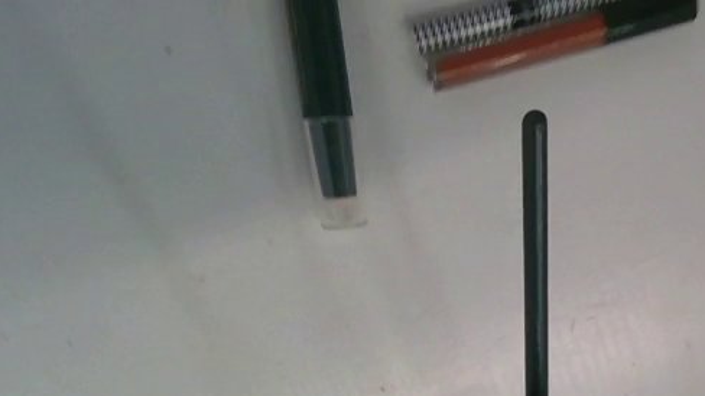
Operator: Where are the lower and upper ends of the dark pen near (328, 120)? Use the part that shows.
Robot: (341, 227) and (314, 0)
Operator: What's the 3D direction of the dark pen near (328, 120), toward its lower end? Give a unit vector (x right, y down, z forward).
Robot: [0.08, 0.99, 0.11]
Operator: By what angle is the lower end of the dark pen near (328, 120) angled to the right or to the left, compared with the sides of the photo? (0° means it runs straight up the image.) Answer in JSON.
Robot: {"direction": "right", "degrees": 7}
